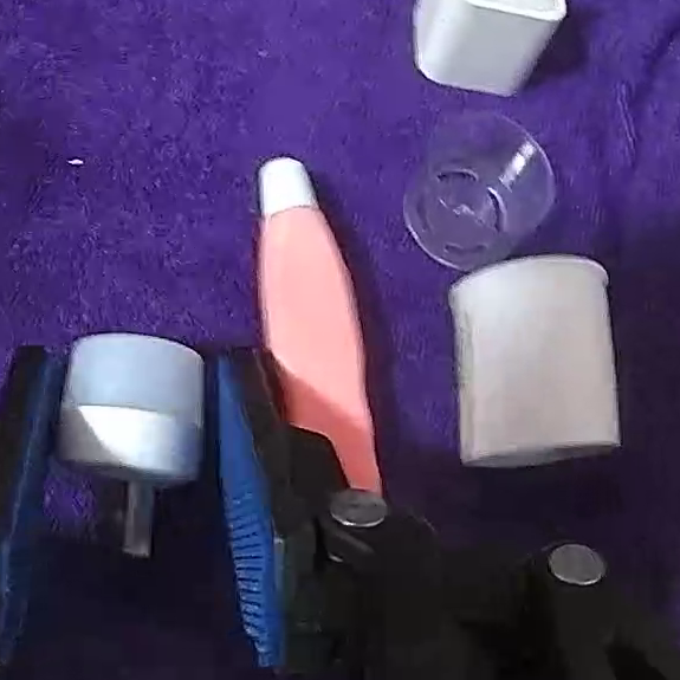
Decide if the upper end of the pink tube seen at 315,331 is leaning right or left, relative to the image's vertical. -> Left.
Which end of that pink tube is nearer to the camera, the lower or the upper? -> Lower.
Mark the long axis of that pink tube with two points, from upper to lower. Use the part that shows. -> 267,162 and 357,500
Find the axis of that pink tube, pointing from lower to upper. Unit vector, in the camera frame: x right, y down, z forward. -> x=-0.27, y=-0.93, z=0.25
